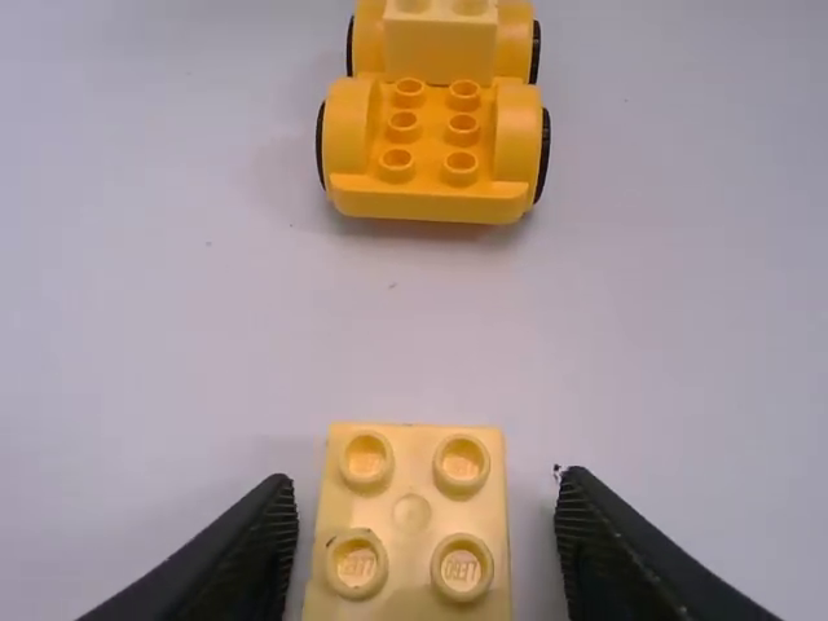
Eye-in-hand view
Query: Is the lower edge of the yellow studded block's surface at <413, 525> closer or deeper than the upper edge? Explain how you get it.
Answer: Normal (right, down, forward): (0.00, -0.55, -0.83)
Result: closer
